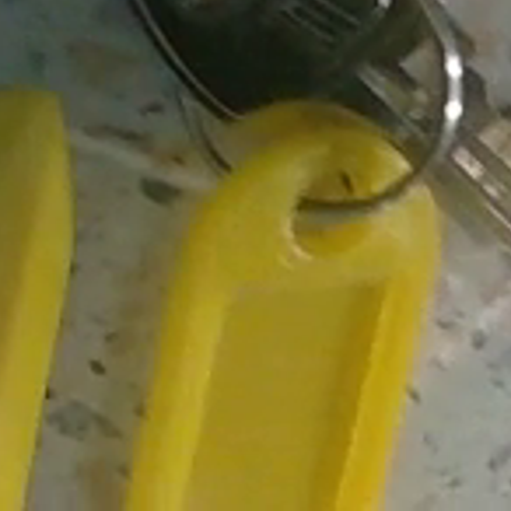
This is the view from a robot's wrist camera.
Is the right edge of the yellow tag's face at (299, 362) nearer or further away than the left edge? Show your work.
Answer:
Normal (right, down, forward): x=0.22, y=0.62, z=-0.75
Result: further away
